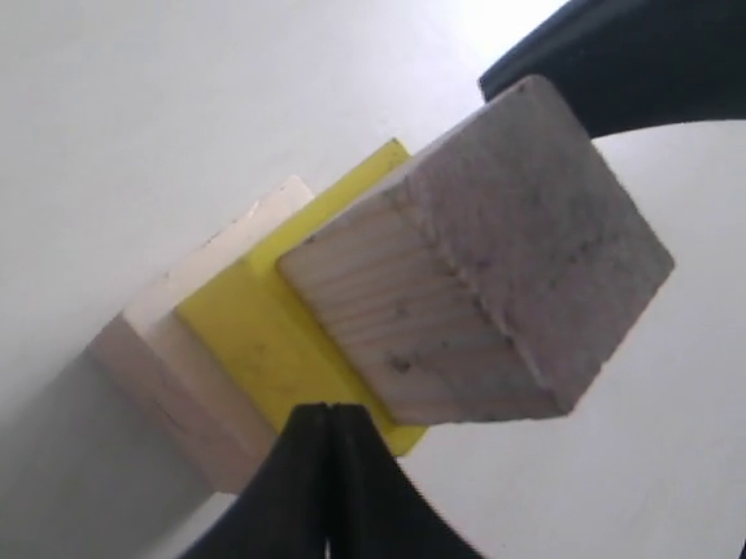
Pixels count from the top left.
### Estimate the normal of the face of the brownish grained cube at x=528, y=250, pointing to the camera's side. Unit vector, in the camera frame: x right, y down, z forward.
x=0.48, y=-0.22, z=-0.85

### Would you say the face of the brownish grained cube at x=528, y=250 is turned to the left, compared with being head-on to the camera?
no

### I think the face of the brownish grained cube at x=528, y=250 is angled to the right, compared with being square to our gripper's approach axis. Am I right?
yes

